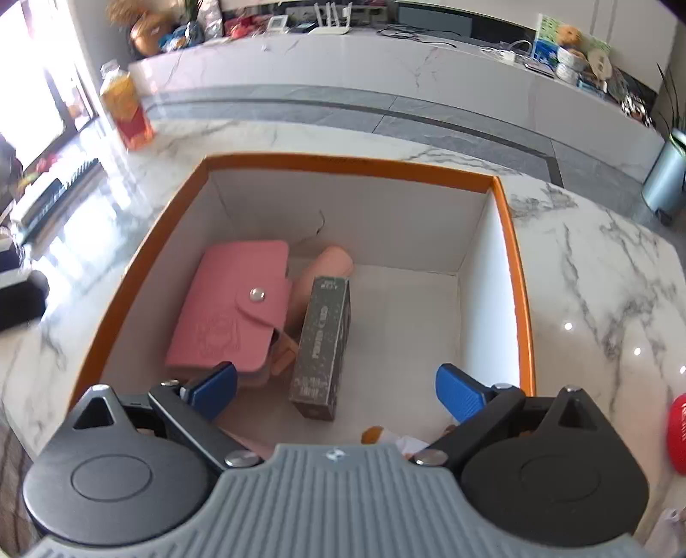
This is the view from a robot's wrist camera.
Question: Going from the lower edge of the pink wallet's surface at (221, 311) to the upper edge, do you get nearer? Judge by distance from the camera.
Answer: no

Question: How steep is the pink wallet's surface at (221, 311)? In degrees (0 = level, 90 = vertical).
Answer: 2°

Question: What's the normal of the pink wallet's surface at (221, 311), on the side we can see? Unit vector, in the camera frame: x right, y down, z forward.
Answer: [-0.04, -0.61, -0.79]

